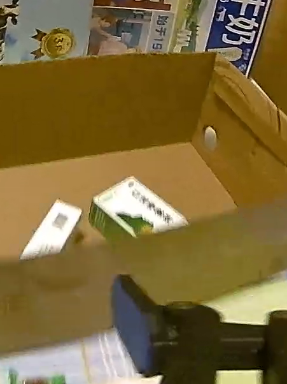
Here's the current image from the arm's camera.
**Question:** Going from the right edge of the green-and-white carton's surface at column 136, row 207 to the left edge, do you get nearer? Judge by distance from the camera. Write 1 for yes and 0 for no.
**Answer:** 1

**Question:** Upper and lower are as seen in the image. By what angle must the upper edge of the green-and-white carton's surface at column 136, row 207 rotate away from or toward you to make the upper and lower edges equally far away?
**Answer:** Turn it 43 deg toward me

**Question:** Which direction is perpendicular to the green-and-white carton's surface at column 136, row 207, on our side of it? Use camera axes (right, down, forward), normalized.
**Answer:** (0.19, -0.69, -0.69)

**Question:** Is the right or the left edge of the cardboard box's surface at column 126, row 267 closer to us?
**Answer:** Left

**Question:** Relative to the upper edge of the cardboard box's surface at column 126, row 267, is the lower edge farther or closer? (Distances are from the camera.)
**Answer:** Farther

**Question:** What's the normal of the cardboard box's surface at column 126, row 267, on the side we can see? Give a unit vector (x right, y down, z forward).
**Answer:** (0.43, 0.70, -0.57)

